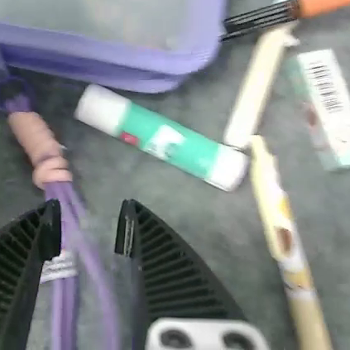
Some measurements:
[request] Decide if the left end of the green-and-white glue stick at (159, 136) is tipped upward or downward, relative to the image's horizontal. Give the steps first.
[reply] Ends: left (81, 98); right (243, 177)
Result: up
